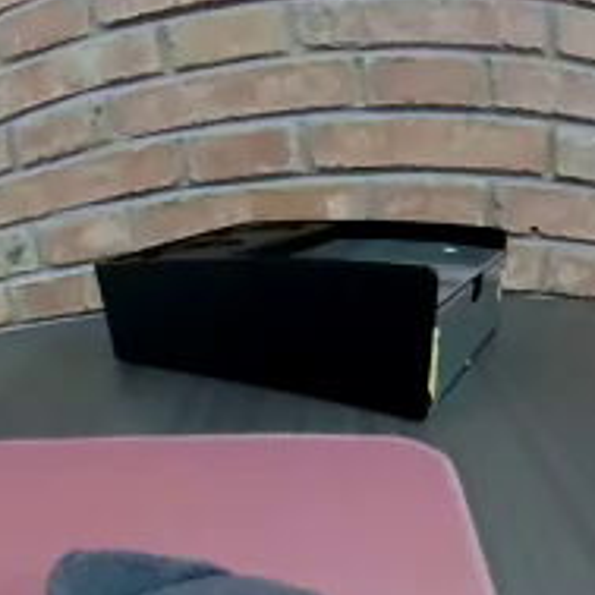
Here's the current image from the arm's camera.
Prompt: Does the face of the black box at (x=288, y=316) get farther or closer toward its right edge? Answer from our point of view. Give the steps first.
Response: Normal (right, down, forward): (-0.49, 0.21, -0.84)
Result: Closer

